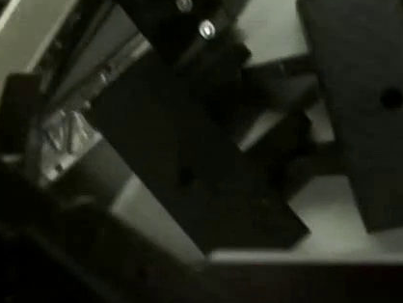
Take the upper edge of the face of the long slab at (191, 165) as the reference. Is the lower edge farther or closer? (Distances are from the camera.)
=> farther
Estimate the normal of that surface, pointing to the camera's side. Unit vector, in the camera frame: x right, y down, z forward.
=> (0.06, 0.16, -0.98)
